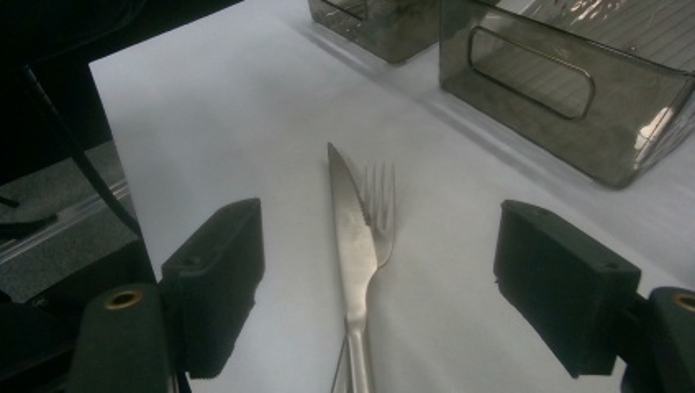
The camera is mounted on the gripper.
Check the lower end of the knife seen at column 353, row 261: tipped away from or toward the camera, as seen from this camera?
toward
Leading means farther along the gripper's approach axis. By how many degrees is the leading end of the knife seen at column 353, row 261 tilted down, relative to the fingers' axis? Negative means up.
-35
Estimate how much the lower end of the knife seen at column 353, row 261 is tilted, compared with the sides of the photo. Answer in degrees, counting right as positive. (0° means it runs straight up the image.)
6
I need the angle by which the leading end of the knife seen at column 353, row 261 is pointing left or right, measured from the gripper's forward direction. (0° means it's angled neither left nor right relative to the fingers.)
6 deg left
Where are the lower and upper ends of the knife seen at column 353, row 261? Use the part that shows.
column 365, row 392 and column 341, row 143
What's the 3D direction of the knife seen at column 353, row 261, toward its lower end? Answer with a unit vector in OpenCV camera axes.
[0.08, 0.80, -0.59]
